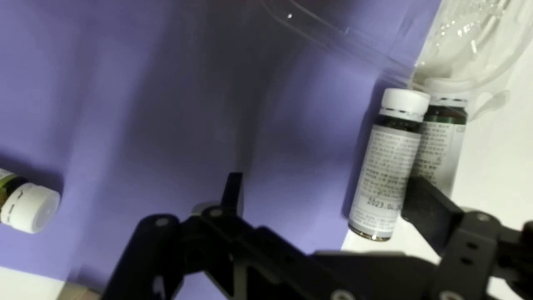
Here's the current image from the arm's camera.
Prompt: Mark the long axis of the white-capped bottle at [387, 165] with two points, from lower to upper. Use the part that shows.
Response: [369, 239] and [406, 89]

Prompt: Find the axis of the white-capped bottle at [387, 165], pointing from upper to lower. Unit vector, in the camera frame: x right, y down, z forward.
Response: (-0.19, 0.97, 0.12)

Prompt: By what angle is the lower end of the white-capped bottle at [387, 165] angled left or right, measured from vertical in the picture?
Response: left by 14°

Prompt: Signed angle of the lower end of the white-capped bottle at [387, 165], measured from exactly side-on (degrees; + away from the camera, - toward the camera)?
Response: 5

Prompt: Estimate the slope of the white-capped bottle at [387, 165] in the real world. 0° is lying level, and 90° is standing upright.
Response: 2°

